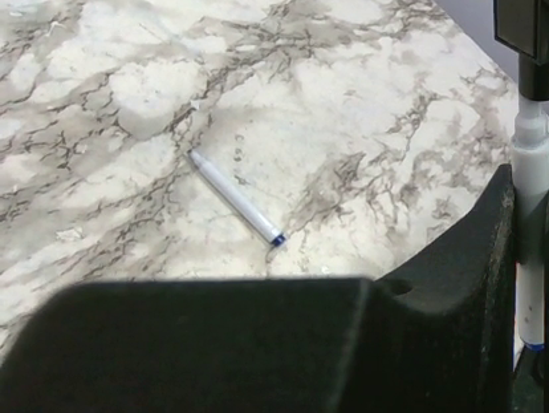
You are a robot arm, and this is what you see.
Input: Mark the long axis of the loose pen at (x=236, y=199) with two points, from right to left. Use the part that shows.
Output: (x=281, y=244) and (x=189, y=152)
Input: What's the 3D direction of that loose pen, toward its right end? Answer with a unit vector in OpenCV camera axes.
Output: x=0.67, y=0.73, z=-0.16
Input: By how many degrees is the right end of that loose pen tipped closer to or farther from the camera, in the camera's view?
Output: Closer by 12°.
